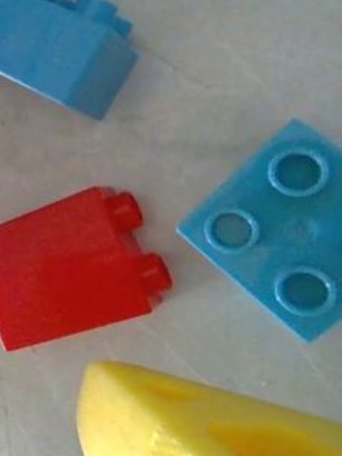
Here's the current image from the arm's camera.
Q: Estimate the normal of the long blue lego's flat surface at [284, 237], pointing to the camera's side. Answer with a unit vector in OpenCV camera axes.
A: (-0.15, 0.04, -0.99)
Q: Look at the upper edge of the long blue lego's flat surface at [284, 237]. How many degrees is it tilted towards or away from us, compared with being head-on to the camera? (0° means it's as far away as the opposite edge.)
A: Towards by 3°.
